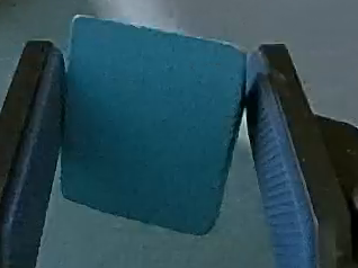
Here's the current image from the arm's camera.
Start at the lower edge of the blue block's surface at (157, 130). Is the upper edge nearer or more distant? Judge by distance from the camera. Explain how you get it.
Normal (right, down, forward): (-0.14, 0.37, -0.92)
Result: nearer
